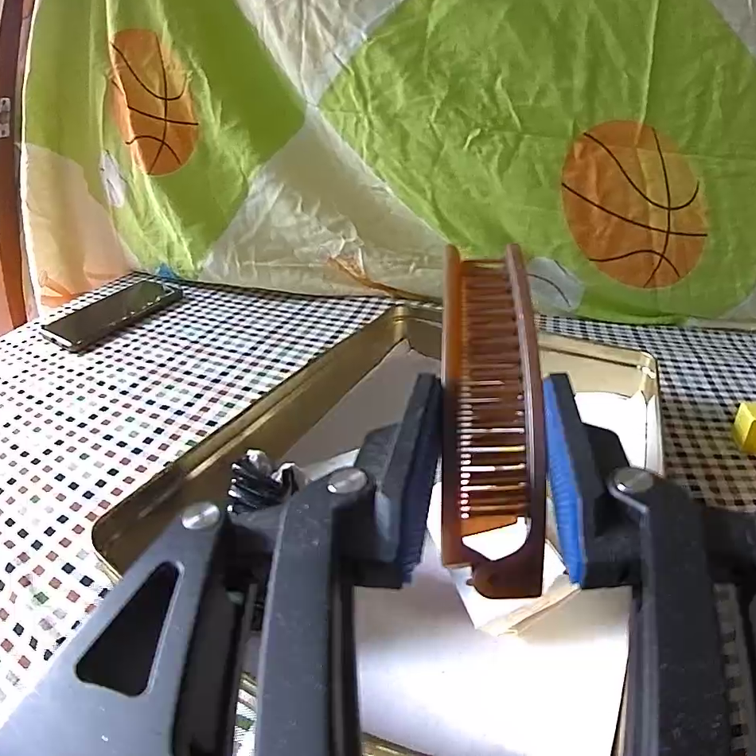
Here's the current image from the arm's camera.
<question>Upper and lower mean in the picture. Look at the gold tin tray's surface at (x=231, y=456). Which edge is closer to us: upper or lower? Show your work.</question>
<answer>Normal (right, down, forward): (0.88, 0.21, -0.42)
Result: The upper edge</answer>
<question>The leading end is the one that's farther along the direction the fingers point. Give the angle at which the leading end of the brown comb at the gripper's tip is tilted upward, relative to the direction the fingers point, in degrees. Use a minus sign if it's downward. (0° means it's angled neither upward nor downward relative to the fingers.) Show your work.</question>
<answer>Ends: upper (x=491, y=245); lower (x=493, y=599)
Axis, lower to upper (right, down, forward): (0.10, -0.93, 0.35)
Fingers: (0.20, -0.48, 0.86)
Result: 40</answer>
